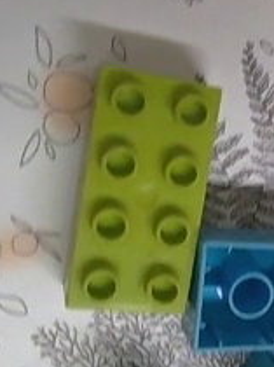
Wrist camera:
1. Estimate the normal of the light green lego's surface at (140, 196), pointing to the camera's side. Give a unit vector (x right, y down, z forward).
(0.13, 0.14, -0.98)
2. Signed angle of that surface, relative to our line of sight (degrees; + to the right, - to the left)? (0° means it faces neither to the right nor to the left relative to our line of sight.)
8
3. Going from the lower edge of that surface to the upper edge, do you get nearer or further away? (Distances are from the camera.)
Nearer
